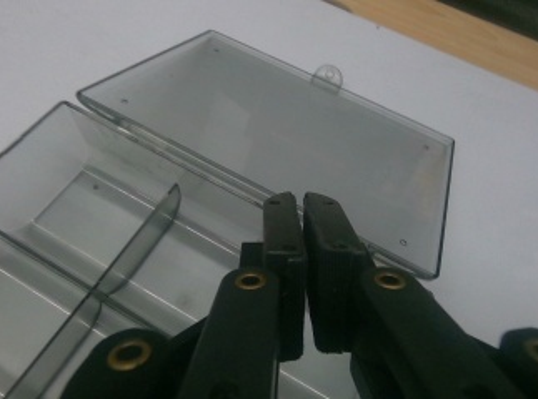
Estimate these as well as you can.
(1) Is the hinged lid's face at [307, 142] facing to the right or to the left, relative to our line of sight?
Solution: to the right
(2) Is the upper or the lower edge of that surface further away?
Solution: the upper edge
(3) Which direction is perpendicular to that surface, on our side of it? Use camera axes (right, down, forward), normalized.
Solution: x=0.11, y=-0.49, z=-0.87
